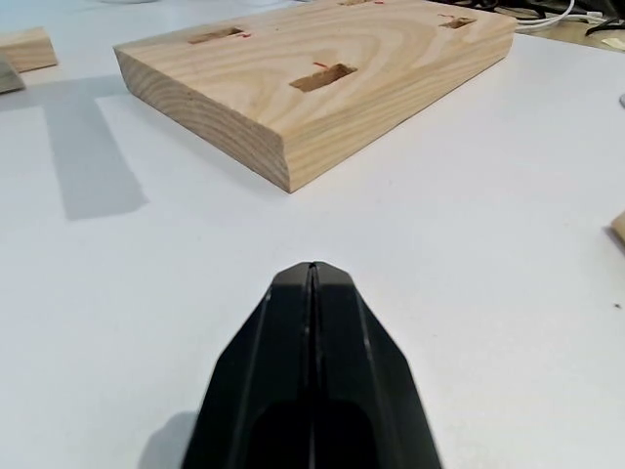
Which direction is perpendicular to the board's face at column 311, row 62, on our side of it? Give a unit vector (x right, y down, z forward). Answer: x=0.00, y=-0.68, z=-0.73
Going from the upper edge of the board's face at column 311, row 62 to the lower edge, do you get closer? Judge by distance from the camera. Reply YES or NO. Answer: YES
